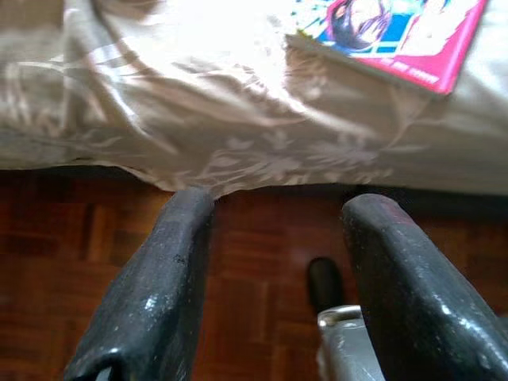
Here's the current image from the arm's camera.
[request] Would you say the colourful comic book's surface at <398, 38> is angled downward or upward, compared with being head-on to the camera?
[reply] Upward
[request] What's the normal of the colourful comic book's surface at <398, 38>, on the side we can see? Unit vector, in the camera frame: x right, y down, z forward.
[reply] (-0.03, -0.14, -0.99)
